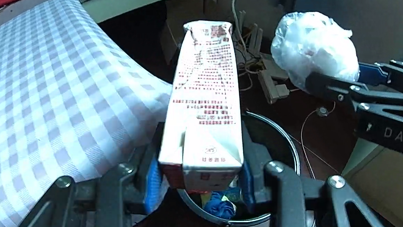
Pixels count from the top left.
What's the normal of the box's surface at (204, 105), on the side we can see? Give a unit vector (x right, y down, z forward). [-0.01, -0.54, -0.84]
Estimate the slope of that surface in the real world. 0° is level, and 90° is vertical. 3°
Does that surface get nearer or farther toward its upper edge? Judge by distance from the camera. farther
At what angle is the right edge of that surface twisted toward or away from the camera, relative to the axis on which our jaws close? toward by 2°
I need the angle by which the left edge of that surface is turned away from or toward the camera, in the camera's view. 0°
